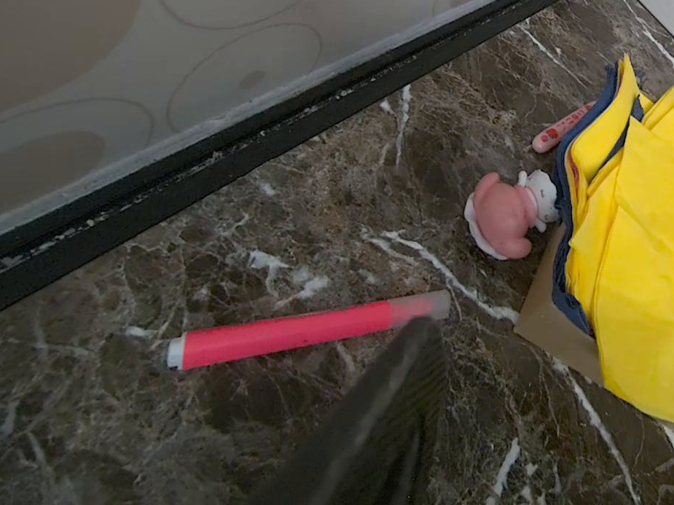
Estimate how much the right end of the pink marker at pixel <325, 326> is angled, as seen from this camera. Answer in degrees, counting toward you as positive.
-9
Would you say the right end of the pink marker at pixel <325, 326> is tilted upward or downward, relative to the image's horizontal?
Upward.
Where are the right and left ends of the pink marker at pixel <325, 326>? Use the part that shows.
<449, 301> and <166, 359>
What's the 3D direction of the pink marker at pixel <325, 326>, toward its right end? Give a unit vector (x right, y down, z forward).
(0.98, -0.05, 0.17)
